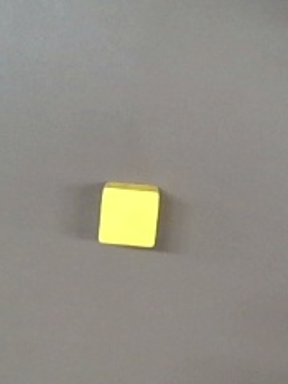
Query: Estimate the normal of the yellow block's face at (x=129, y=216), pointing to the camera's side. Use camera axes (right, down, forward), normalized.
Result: (-0.05, 0.09, -0.99)
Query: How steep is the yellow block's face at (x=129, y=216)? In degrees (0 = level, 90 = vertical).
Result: 2 degrees.
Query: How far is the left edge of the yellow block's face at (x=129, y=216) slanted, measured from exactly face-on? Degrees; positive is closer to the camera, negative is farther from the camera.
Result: -4
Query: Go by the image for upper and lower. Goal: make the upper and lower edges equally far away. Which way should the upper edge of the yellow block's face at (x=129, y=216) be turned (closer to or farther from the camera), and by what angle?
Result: Turn it 7 degrees farther from the camera.
